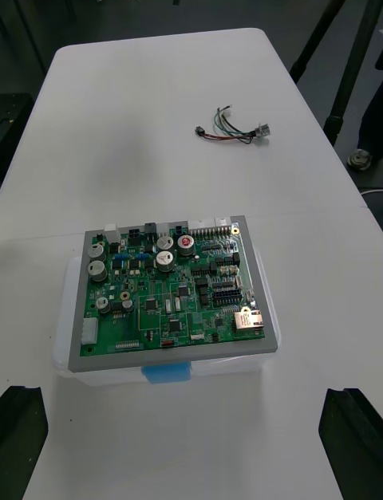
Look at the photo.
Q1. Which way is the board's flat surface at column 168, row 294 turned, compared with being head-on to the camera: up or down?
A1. up

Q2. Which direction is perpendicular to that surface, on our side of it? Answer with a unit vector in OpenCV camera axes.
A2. x=-0.05, y=-0.56, z=-0.83

